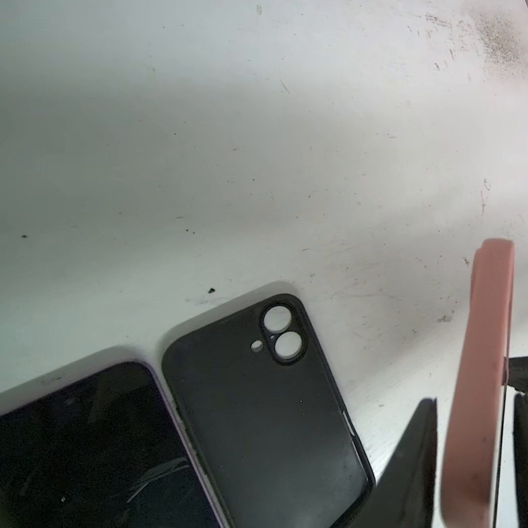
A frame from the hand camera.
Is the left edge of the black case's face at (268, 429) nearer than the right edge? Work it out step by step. Normal (right, down, forward): x=0.24, y=-0.18, z=-0.95
Result: yes
